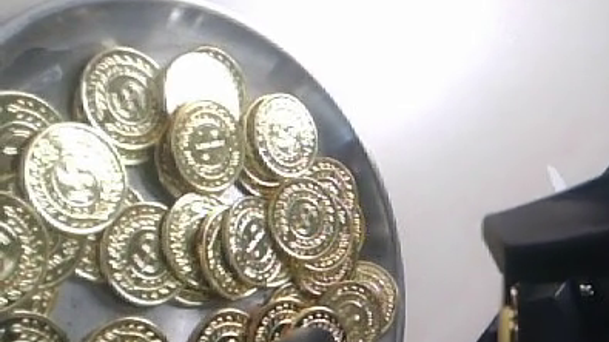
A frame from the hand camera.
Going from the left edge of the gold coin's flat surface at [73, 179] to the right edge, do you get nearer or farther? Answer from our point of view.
farther

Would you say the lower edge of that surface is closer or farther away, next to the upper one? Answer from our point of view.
closer

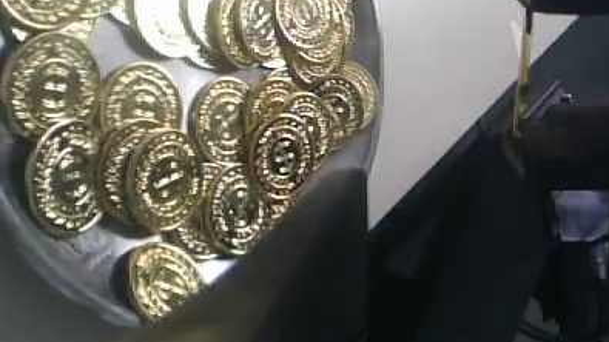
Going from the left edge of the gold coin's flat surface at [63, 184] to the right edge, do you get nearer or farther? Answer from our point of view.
farther

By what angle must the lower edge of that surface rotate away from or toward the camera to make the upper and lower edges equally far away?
turn it away from the camera by 5 degrees

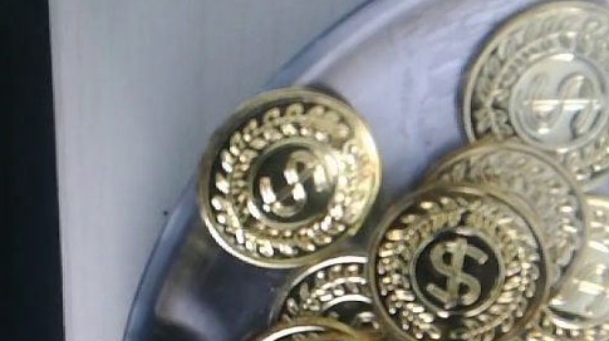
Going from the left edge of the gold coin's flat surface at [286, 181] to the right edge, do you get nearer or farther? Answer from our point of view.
farther

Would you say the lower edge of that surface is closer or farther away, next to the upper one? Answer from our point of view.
farther away

